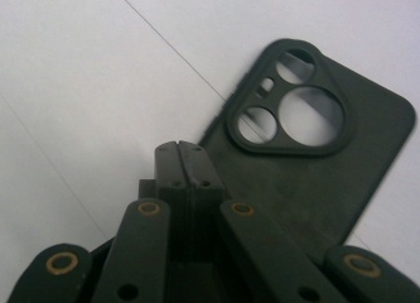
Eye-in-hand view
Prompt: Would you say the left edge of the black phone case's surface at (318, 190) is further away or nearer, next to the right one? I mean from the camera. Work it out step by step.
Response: Normal (right, down, forward): x=0.15, y=-0.18, z=-0.97
Result: nearer

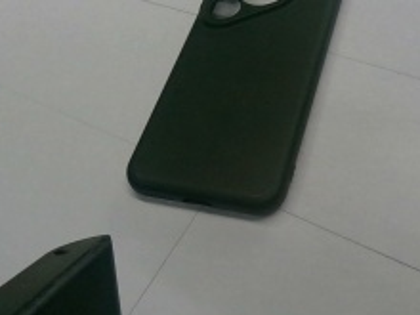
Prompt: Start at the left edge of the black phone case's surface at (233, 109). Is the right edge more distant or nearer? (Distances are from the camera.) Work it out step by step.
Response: Normal (right, down, forward): x=-0.28, y=-0.52, z=-0.81
Result: nearer

